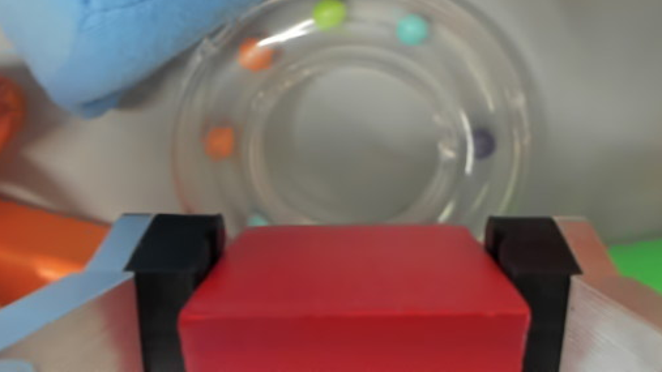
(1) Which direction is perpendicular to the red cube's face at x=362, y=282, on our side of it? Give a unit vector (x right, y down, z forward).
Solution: (-0.01, -0.95, -0.31)
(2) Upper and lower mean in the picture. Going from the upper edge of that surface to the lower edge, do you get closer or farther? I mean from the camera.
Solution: closer
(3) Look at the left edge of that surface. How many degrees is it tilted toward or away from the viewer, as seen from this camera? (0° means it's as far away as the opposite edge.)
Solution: 0 degrees
